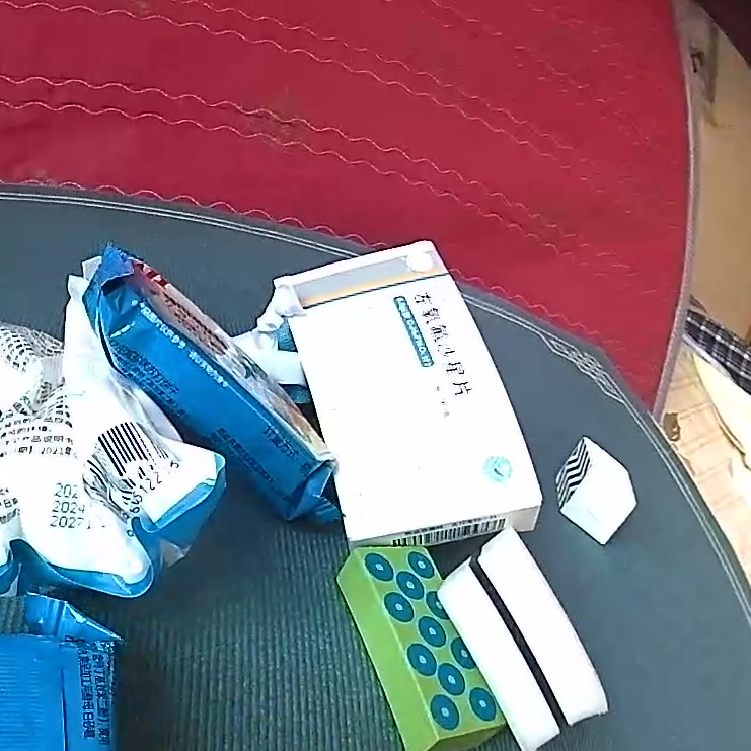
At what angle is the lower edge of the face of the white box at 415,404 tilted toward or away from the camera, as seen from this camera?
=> 28° toward the camera.
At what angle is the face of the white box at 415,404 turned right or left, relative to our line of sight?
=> 1° left.
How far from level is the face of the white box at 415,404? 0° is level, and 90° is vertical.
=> 43°.
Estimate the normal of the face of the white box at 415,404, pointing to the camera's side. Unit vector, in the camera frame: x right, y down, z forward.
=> (-0.09, -0.50, -0.86)
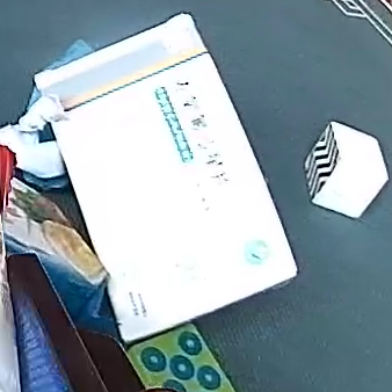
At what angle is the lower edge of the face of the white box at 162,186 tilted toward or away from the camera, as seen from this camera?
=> 12° toward the camera.
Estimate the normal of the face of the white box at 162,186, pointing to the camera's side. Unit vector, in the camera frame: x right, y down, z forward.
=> (0.03, -0.19, -0.98)
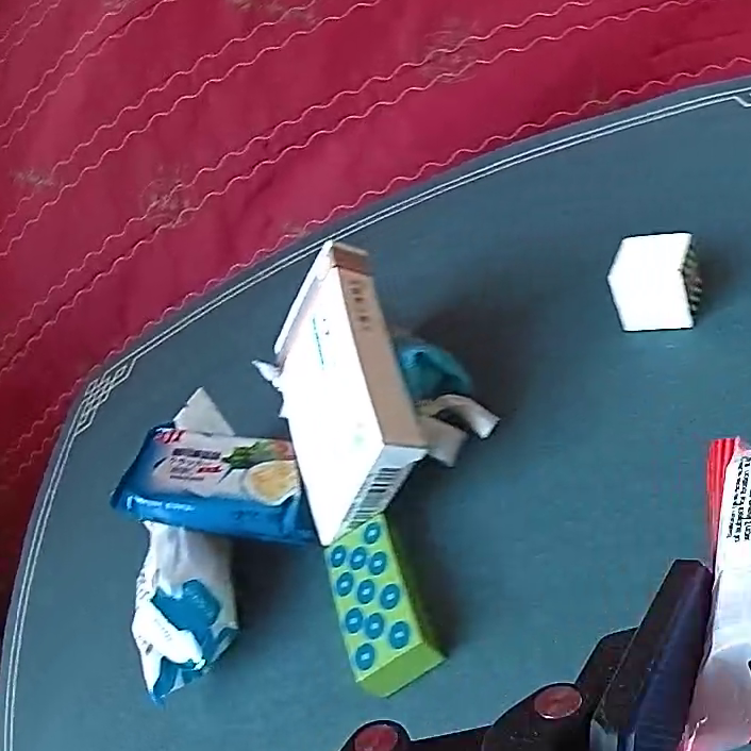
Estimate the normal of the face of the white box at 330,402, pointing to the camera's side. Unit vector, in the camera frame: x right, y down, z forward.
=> (-0.86, -0.09, -0.51)
